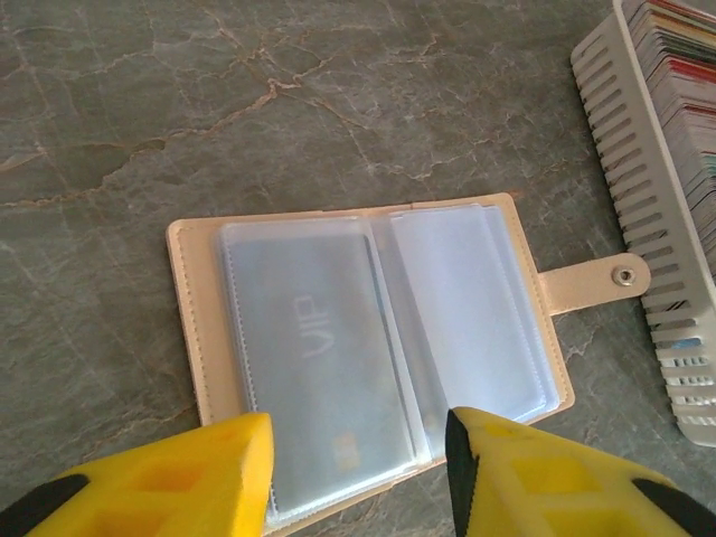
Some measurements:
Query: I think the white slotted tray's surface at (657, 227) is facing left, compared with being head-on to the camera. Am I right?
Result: yep
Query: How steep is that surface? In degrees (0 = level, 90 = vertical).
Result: 79°
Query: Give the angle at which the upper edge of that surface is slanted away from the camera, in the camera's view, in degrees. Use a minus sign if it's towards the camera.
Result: -1
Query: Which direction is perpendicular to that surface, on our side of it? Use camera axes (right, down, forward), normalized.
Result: (-0.96, 0.06, -0.28)
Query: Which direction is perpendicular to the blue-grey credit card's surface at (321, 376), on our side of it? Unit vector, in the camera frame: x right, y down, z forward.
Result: (0.46, -0.22, -0.86)
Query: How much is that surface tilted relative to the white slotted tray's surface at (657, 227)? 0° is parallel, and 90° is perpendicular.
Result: 78°
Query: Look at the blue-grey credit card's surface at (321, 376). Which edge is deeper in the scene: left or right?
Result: the right edge
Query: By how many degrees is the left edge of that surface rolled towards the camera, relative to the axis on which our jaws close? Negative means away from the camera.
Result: 28
